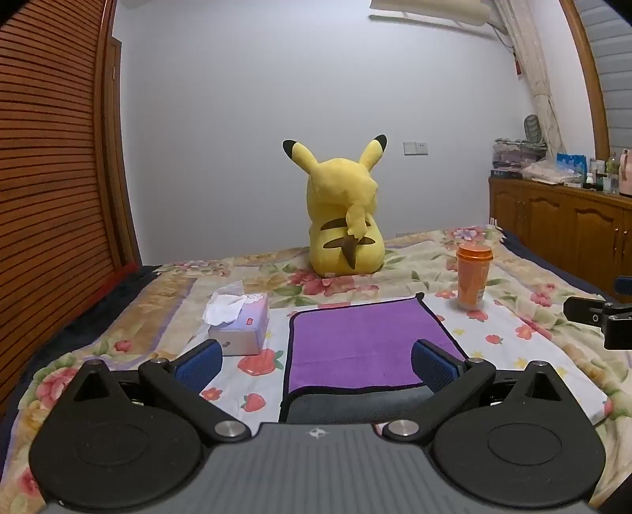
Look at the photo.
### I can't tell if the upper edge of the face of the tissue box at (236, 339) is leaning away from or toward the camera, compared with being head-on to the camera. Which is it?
Toward the camera

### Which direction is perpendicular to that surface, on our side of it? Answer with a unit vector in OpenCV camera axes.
[0.03, 0.23, -0.97]

